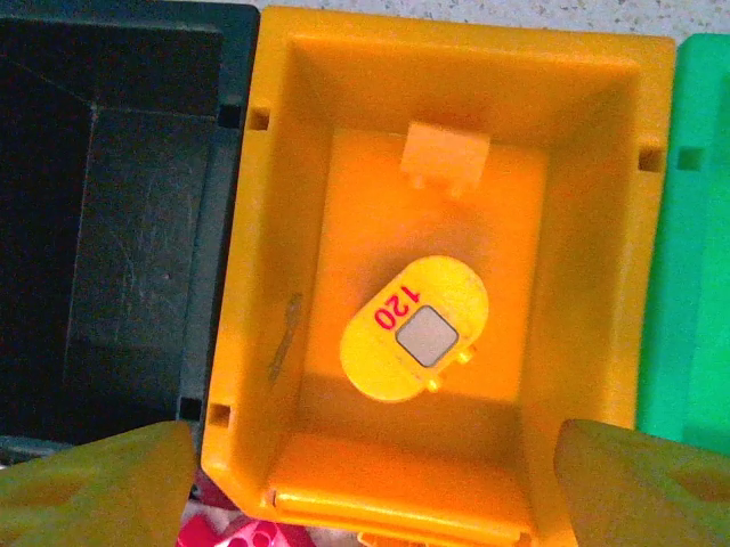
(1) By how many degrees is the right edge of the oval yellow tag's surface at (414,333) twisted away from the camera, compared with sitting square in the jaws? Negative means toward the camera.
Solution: -3
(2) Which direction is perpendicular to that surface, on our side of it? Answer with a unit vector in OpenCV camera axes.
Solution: (-0.07, 0.00, -1.00)
